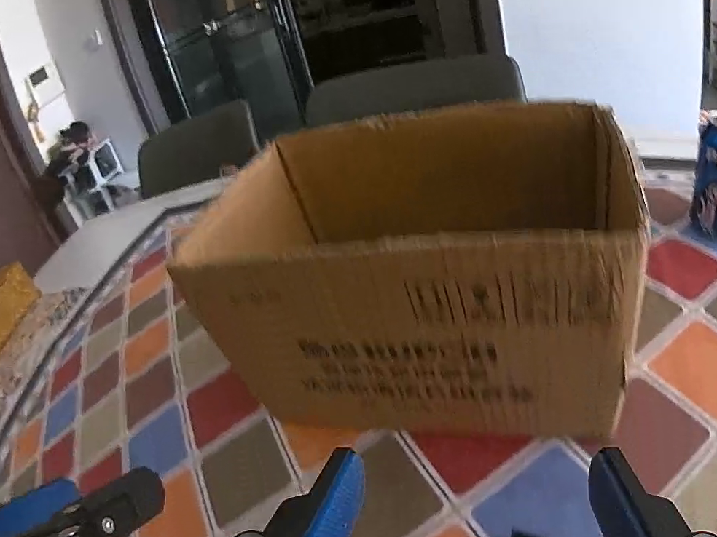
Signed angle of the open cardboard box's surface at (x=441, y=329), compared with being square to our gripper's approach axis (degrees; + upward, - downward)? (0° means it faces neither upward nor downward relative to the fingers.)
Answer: -35
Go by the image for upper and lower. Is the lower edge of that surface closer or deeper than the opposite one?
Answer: deeper
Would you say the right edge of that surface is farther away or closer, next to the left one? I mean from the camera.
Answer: closer
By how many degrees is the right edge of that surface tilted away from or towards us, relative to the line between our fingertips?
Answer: 8° towards us
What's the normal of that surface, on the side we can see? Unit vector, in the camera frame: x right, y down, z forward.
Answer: x=-0.31, y=0.66, z=-0.69
